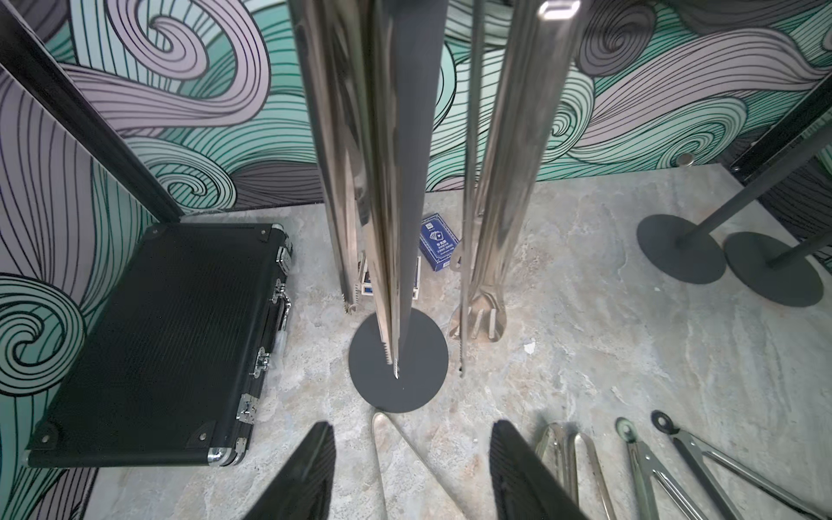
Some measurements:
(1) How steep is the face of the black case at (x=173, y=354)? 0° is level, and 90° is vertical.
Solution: 1 degree.
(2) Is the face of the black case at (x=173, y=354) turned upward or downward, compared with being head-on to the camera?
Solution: Upward.
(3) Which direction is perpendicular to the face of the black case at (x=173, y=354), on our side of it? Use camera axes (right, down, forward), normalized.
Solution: (0.01, -0.53, -0.85)
